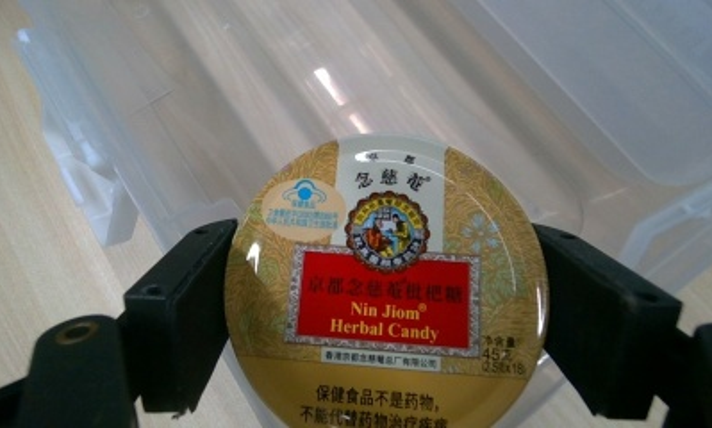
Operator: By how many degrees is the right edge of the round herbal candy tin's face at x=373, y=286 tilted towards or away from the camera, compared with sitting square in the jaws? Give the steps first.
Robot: Normal (right, down, forward): (-0.02, -0.18, -0.98)
Line between the fingertips: (1.00, 0.01, 0.05)
Result: towards the camera by 4°
